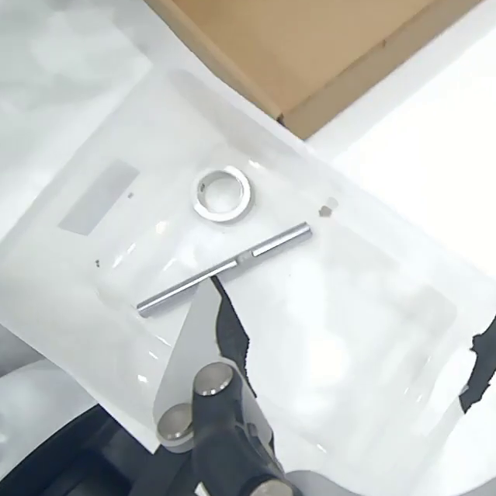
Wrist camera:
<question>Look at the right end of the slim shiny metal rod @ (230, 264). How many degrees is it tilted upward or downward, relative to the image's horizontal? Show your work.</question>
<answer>Ends: right (310, 227); left (135, 308)
Result: 25 deg upward</answer>
